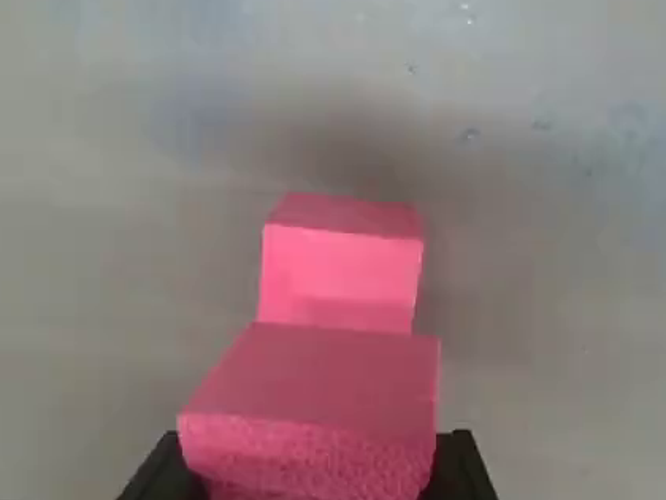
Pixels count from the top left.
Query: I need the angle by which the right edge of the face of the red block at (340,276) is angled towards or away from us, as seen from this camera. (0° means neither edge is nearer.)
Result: 4 degrees towards
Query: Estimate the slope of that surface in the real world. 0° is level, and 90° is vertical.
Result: 3 degrees
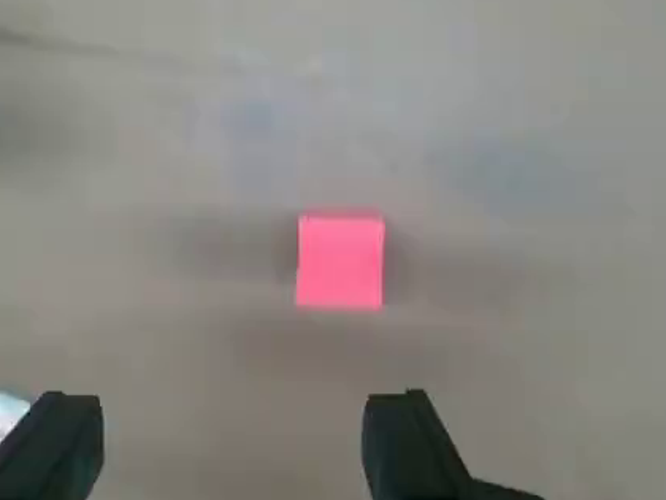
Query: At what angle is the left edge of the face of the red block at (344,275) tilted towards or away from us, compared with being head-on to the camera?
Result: 1 degree towards
